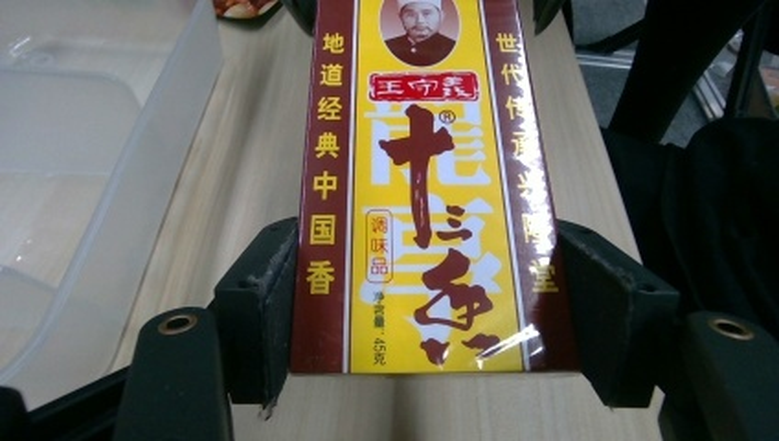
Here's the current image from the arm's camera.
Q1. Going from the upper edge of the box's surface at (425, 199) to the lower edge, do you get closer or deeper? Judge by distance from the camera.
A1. closer

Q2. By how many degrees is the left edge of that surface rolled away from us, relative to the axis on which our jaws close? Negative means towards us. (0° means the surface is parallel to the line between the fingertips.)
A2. -1

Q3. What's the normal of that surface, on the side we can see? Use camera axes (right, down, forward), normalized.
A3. [0.01, -0.34, -0.94]

